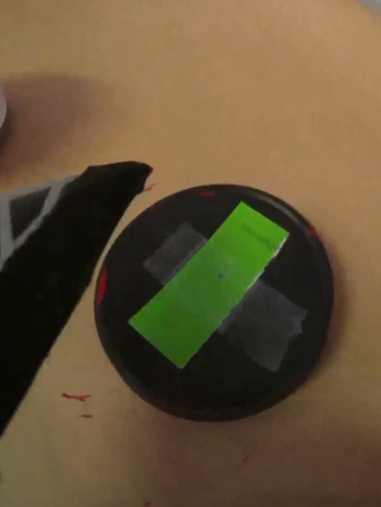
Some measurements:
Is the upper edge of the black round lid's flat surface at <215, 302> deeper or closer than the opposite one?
Deeper.
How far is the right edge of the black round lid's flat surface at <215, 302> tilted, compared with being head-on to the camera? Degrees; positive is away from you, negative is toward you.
-7
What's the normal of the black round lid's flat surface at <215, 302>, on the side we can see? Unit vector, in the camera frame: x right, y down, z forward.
[-0.15, -0.46, -0.88]
